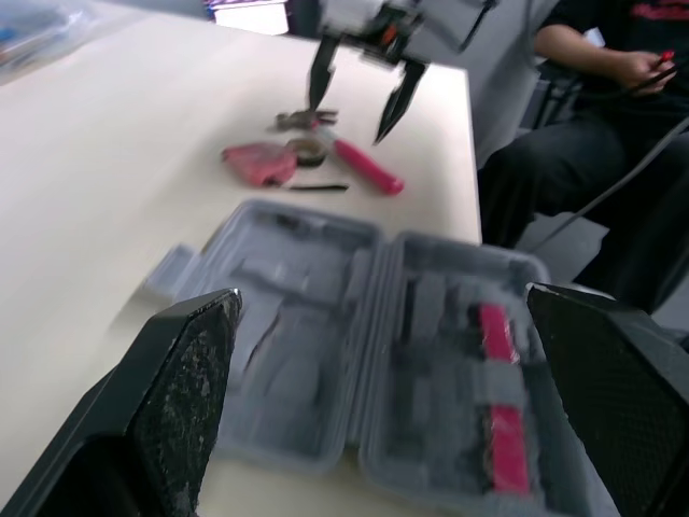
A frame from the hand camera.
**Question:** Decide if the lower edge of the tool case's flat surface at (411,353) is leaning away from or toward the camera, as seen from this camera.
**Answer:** toward the camera

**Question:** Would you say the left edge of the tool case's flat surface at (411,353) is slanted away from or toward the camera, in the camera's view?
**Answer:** toward the camera

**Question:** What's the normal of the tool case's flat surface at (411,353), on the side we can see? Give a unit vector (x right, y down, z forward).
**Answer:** x=0.08, y=-0.74, z=-0.67

